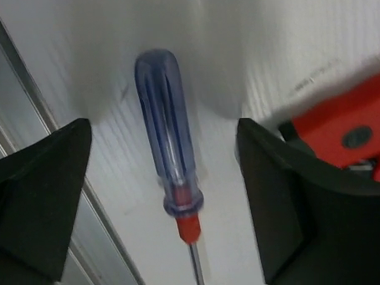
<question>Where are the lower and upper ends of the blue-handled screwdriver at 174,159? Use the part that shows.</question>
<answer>201,284 and 151,50</answer>
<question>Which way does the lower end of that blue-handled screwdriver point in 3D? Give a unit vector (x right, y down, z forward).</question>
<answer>(0.15, 0.82, 0.55)</answer>
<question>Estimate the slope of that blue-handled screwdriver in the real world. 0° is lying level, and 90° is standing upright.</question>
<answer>1 degree</answer>
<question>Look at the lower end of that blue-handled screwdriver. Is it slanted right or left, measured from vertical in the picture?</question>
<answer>right</answer>
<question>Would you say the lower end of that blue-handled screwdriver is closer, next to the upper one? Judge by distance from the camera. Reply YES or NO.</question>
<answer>NO</answer>
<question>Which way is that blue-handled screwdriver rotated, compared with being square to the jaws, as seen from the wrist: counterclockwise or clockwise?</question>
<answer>counterclockwise</answer>
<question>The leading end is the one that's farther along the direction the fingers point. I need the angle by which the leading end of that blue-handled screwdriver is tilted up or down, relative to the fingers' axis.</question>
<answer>64 degrees up</answer>
